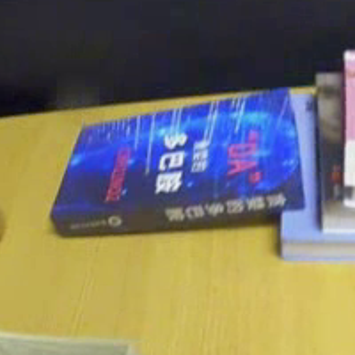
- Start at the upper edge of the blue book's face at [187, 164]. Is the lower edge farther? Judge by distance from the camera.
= no
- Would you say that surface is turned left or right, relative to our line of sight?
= left
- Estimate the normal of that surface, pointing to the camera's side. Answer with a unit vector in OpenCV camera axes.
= x=-0.28, y=-0.71, z=-0.64
